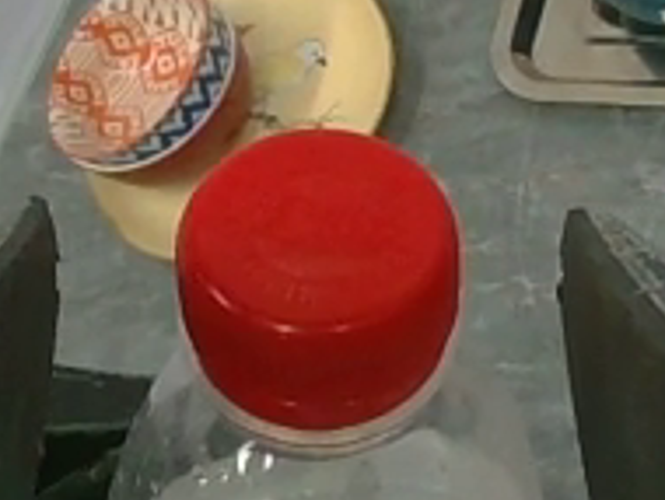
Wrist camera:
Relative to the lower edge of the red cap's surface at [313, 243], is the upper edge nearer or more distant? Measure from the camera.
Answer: More distant.
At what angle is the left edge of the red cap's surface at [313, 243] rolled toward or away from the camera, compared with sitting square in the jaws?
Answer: 5° away from the camera.
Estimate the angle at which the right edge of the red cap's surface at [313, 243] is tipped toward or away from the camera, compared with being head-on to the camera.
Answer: 7° toward the camera.
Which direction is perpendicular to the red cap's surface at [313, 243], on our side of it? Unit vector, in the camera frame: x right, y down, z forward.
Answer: x=-0.08, y=-0.57, z=-0.82
